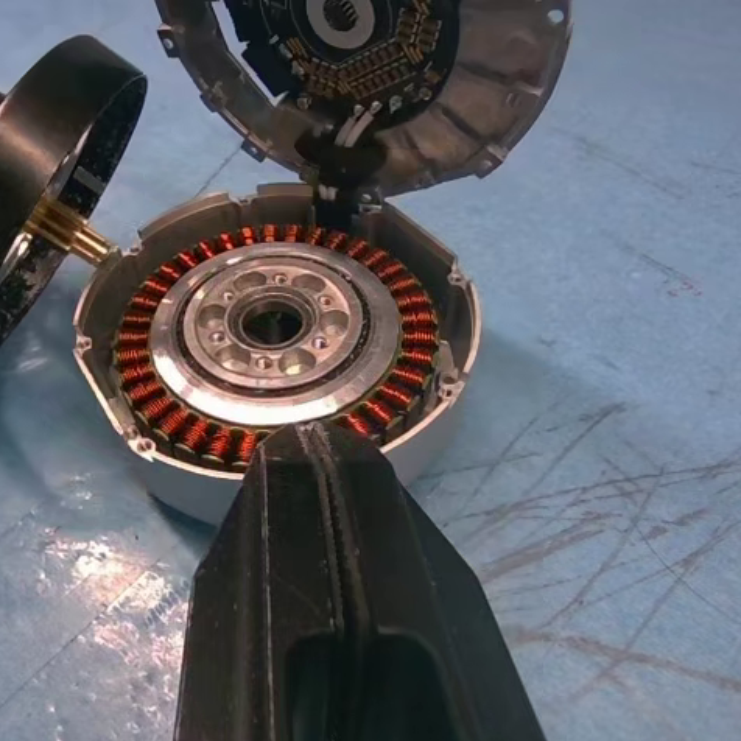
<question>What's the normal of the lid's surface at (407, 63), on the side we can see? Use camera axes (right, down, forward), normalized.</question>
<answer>(-0.45, 0.69, -0.57)</answer>
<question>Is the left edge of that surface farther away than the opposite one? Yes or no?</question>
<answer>Yes</answer>
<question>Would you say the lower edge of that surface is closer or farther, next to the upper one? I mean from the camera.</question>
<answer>Farther</answer>
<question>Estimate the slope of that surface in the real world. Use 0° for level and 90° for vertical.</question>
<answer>89°</answer>
